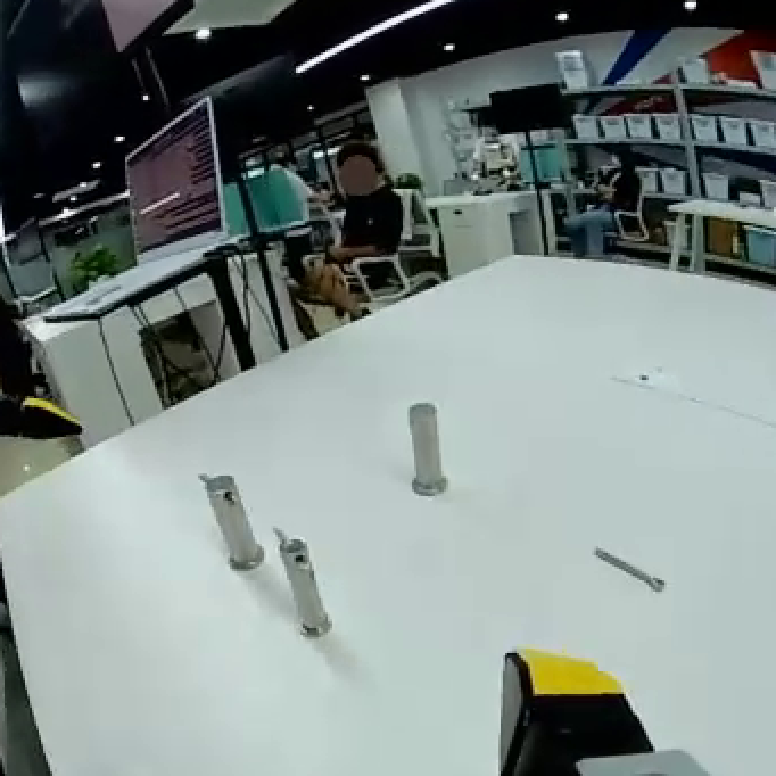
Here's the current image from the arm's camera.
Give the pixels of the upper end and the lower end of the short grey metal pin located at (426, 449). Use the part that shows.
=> (421, 403) and (429, 495)
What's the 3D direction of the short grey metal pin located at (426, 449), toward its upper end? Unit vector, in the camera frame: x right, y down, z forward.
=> (-0.13, -0.91, -0.39)
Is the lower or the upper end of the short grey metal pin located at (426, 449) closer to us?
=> The upper end.
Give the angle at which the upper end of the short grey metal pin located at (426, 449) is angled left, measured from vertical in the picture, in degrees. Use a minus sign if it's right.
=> 5
